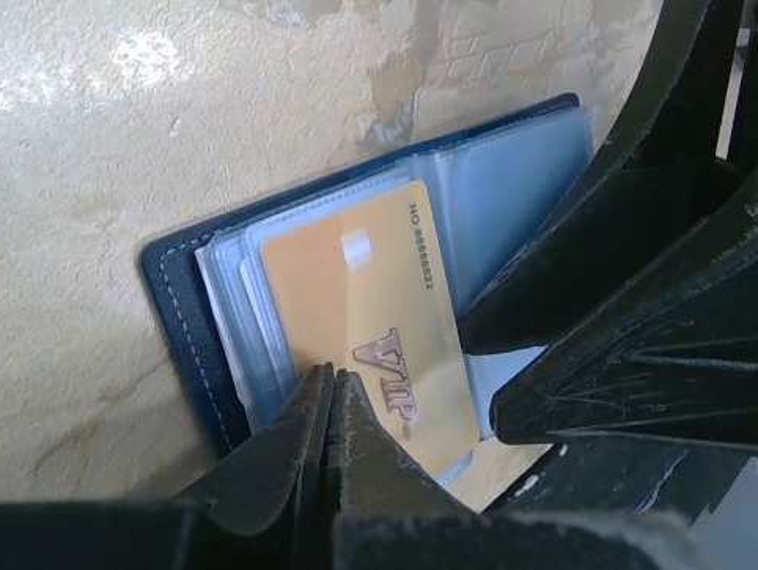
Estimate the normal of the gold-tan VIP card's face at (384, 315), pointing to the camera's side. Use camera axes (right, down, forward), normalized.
(0.60, 0.09, -0.80)
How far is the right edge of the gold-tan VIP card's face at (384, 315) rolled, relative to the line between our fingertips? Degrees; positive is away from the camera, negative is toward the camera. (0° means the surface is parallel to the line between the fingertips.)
35
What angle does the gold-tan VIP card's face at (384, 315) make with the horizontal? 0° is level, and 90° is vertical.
4 degrees.
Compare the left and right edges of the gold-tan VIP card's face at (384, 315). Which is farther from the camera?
Right.
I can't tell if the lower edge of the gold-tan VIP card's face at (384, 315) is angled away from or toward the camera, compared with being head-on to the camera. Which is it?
Away.
